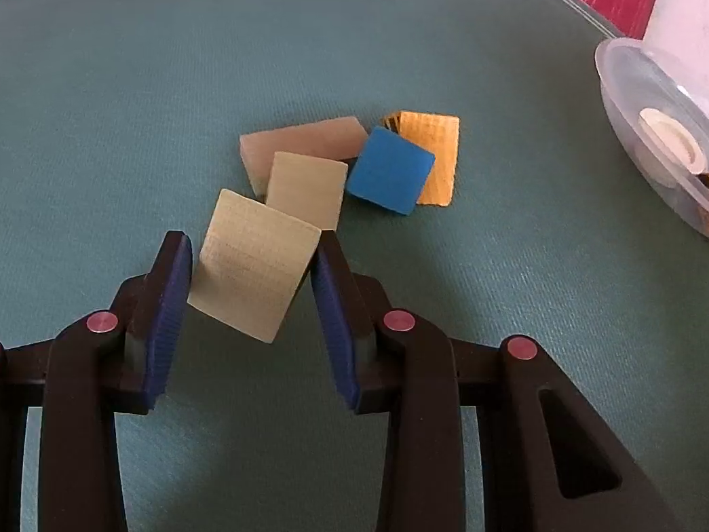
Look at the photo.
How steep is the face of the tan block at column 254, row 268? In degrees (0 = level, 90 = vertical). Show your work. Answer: Normal (right, down, forward): (-0.09, 0.28, -0.96)
Up: (0.19, -0.49, -0.85)
Result: 49 degrees
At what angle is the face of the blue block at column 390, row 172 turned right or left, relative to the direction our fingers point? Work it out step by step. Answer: Normal (right, down, forward): (0.38, 0.47, -0.79)
Fingers: (-0.23, -0.55, 0.80)
Result: Right by 9 degrees
